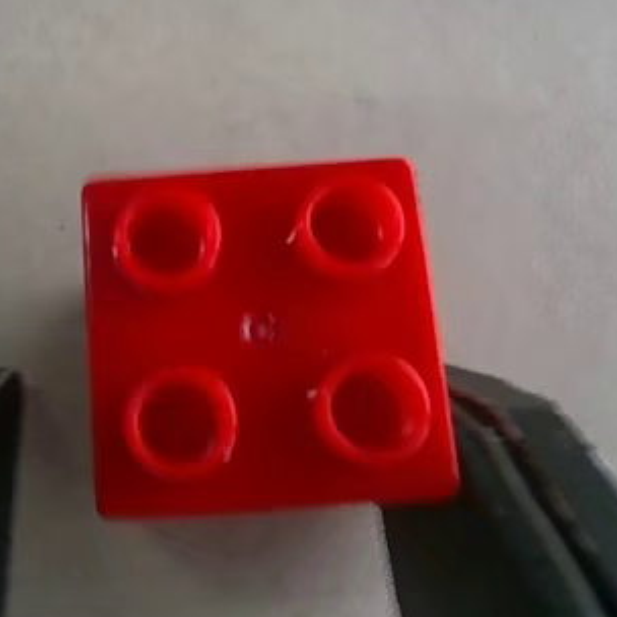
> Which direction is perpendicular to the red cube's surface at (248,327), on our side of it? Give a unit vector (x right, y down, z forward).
[0.14, -0.20, -0.97]
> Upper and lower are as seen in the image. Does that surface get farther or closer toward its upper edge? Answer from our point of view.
Farther
